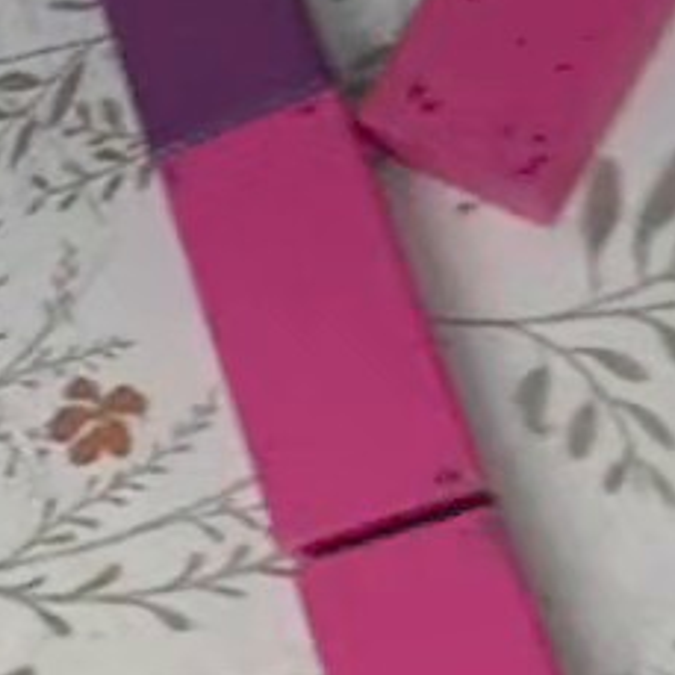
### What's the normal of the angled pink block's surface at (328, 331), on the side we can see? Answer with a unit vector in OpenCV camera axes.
[-0.23, -0.24, -0.94]

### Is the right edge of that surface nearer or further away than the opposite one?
Nearer

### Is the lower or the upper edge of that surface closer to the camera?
Lower

